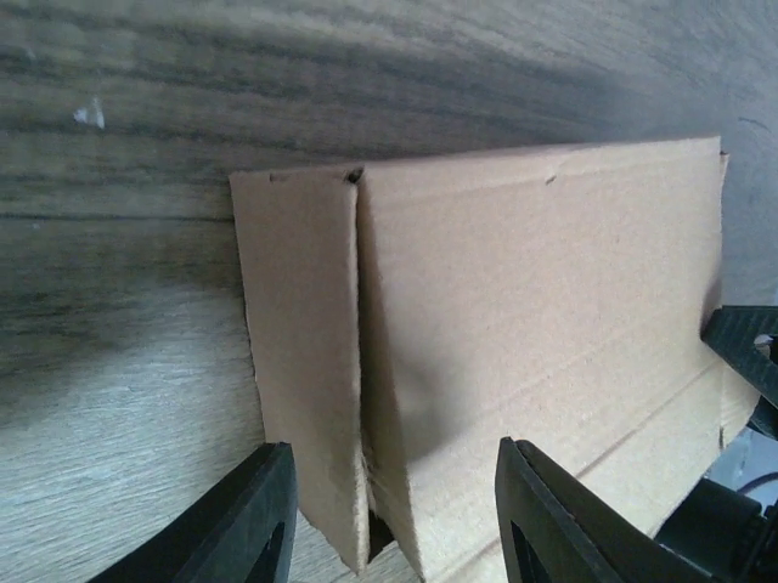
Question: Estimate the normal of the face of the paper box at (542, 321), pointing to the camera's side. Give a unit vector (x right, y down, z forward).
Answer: [0.61, 0.08, -0.79]

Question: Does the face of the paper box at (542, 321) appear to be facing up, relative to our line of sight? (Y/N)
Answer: N

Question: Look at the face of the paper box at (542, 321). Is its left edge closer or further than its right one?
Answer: closer

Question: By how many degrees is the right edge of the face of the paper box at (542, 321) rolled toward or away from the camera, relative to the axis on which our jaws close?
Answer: 38 deg away

